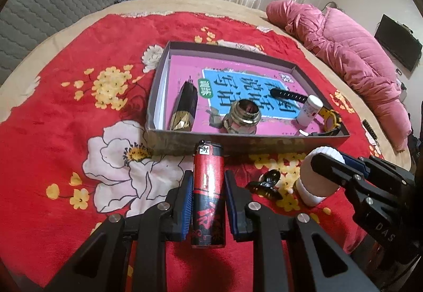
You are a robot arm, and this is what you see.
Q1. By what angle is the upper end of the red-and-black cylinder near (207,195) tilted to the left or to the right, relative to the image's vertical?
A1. 1 degree right

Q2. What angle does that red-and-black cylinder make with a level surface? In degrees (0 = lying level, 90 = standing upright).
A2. 4 degrees

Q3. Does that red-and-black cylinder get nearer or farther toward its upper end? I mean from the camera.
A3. farther

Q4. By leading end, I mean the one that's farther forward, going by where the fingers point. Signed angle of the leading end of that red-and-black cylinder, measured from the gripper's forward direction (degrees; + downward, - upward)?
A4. -41

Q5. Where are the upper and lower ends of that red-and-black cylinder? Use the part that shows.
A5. (208,141) and (206,248)

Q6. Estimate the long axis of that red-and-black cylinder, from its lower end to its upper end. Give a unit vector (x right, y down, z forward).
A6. x=0.01, y=-0.88, z=0.48

